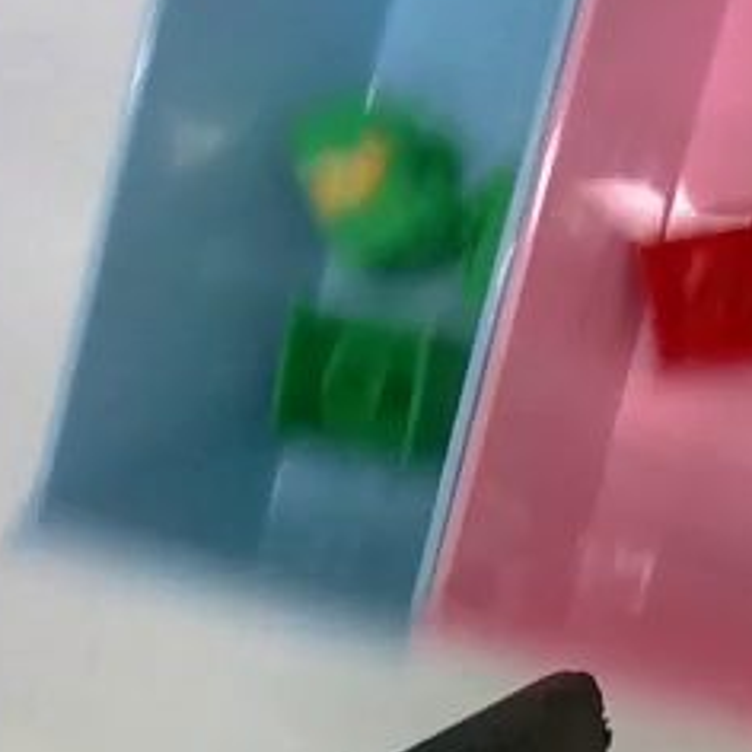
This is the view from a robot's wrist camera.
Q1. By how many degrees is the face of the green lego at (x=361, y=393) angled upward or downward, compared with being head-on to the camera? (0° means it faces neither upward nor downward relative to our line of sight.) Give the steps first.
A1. Normal (right, down, forward): [-0.38, 0.02, -0.92]
Result: 2 degrees down

